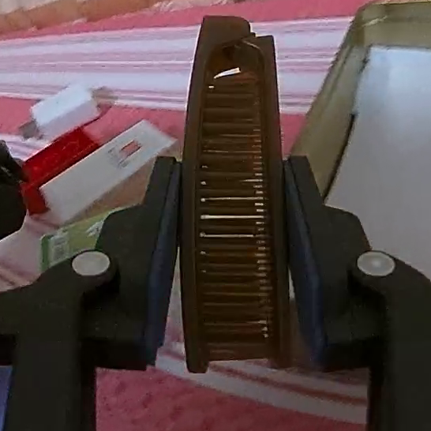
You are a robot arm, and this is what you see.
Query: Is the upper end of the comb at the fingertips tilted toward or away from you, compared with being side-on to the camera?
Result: Away.
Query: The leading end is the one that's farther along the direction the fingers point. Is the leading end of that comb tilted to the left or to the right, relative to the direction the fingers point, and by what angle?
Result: Left by 1 degree.
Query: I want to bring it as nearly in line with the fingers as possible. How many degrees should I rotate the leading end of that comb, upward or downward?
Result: Turn it down by 35 degrees.
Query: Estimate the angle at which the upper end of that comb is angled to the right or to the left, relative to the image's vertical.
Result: Left by 1 degree.
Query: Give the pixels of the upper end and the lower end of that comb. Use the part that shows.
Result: (230, 16) and (238, 371)
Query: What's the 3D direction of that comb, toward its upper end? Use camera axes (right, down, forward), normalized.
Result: (0.00, -0.94, 0.35)
